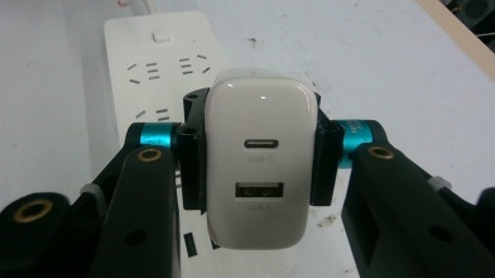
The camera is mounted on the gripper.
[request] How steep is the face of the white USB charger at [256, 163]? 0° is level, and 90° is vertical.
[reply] 41°
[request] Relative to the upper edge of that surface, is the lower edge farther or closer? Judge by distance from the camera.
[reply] farther
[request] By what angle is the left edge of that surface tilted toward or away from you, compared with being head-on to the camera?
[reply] 6° toward
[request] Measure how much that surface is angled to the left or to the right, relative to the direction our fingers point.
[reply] 1° left
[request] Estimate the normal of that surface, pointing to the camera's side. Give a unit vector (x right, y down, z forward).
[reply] x=0.07, y=0.24, z=-0.97
